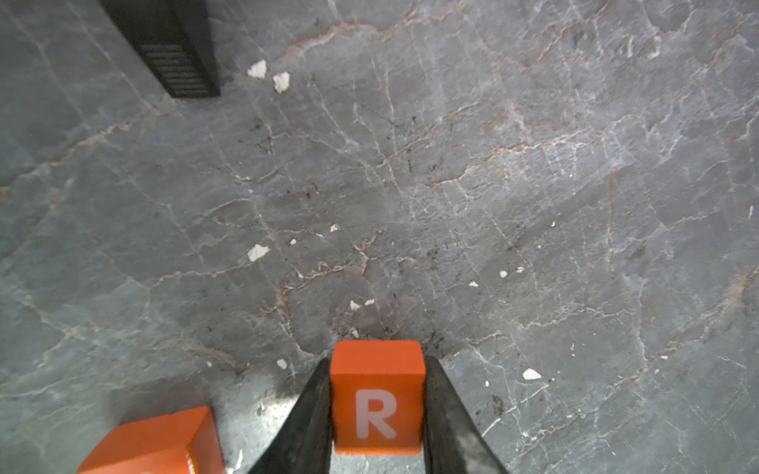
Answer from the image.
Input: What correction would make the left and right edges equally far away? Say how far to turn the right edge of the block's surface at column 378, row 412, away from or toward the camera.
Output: 0°
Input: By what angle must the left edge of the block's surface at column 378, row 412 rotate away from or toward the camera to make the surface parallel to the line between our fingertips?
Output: 0°
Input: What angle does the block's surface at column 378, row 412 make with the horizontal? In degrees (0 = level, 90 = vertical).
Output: 12°
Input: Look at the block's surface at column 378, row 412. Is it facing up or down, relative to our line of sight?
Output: down
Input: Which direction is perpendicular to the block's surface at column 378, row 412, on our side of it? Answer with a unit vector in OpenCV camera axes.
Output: x=0.00, y=0.26, z=-0.97
